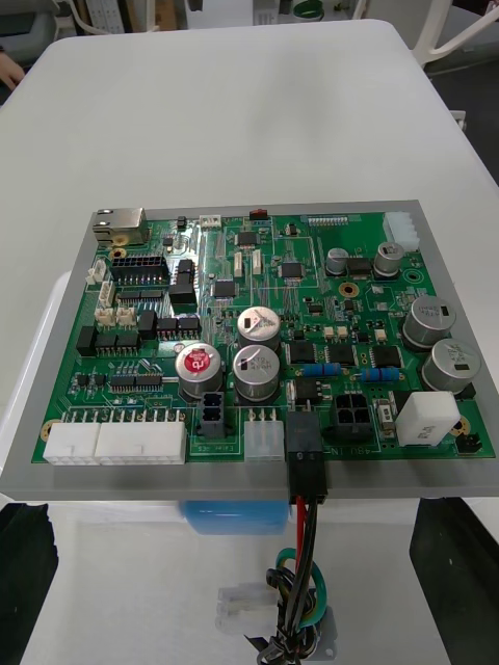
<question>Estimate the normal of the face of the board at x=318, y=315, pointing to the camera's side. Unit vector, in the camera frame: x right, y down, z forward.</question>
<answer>(-0.05, -0.60, -0.80)</answer>
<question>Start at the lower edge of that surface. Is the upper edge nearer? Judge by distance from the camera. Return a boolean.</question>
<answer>False</answer>
